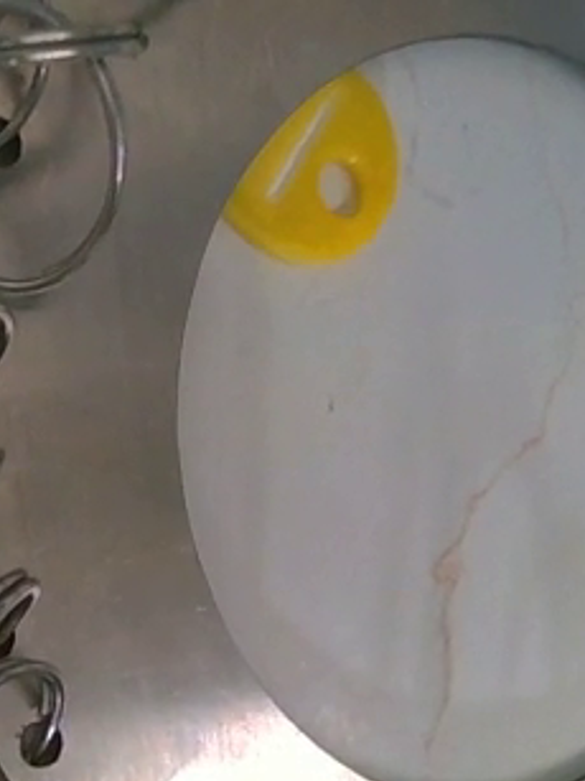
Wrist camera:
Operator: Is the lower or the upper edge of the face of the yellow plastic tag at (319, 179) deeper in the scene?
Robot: The upper edge.
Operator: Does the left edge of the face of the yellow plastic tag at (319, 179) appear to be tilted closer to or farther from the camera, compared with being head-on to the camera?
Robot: Closer to the camera.
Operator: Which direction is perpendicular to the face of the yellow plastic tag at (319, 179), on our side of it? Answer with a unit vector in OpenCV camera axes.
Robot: (0.55, -0.10, -0.83)
